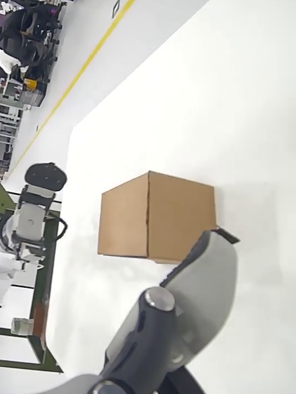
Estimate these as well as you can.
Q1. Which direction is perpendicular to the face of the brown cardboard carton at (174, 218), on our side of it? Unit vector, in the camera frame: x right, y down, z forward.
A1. (0.60, -0.22, -0.77)

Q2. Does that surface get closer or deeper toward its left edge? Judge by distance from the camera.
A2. Closer

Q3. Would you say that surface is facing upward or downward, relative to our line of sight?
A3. Up

